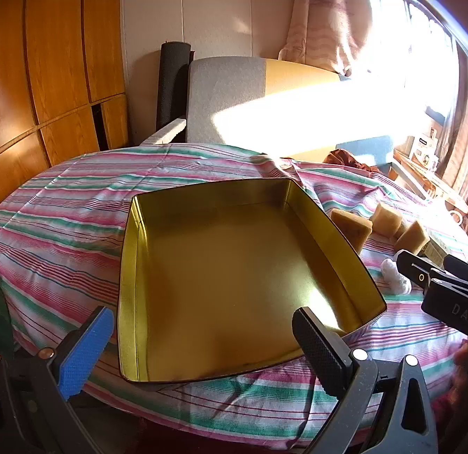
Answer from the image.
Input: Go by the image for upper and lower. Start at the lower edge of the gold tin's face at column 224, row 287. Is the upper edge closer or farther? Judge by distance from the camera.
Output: Farther
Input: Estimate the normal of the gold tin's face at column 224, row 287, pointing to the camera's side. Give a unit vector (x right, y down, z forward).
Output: [0.07, -0.75, -0.66]
